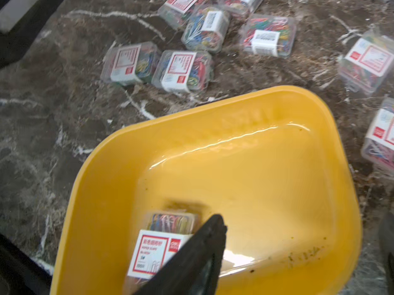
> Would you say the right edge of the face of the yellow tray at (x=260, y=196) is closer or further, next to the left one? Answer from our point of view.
Closer
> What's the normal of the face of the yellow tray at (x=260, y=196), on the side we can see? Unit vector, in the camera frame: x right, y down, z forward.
x=-0.50, y=-0.27, z=-0.82
